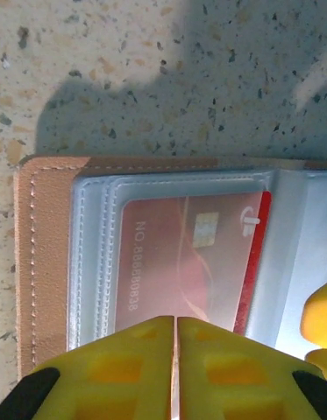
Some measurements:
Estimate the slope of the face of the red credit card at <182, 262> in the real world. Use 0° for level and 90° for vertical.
2 degrees

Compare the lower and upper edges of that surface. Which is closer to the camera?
upper

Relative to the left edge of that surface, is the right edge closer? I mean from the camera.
no

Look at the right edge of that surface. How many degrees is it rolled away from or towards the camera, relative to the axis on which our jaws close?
32 degrees away

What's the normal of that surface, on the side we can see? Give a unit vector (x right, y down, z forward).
[0.50, 0.28, -0.82]

